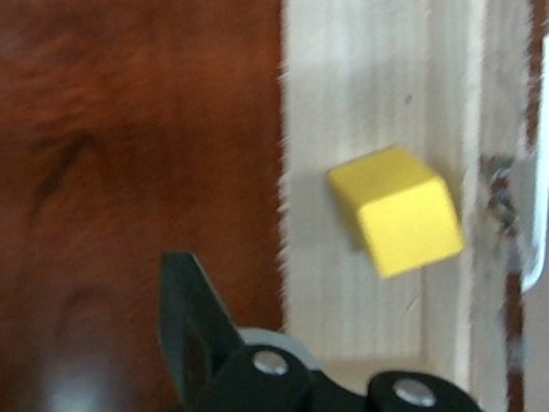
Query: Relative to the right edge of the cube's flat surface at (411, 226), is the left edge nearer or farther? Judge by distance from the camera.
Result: nearer
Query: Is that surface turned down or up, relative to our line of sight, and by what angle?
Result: down by 28 degrees
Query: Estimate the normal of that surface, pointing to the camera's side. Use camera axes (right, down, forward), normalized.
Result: x=0.24, y=0.42, z=-0.87
